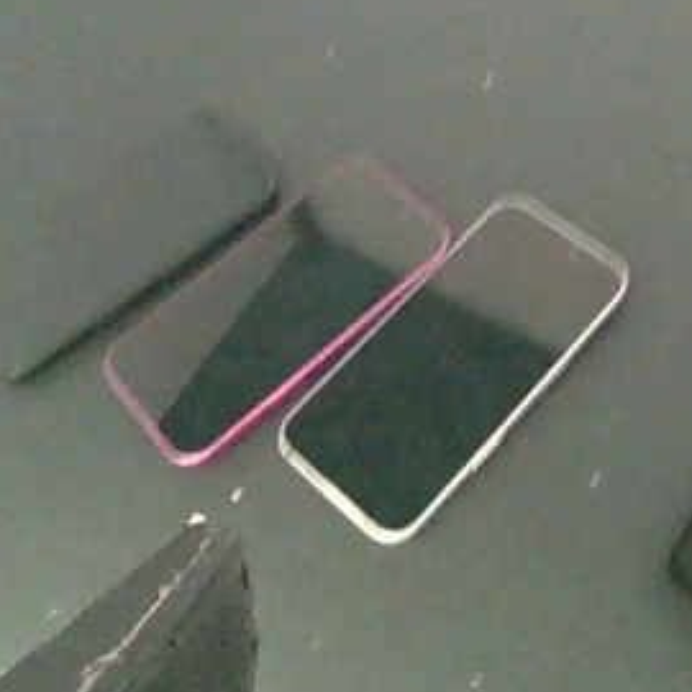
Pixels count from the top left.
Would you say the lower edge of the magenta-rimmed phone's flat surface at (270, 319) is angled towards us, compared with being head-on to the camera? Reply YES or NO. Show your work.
Normal (right, down, forward): [-0.23, -0.45, -0.86]
Result: YES
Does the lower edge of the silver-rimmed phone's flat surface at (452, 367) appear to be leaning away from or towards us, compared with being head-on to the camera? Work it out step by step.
Normal (right, down, forward): [-0.22, -0.43, -0.87]
Result: Towards.
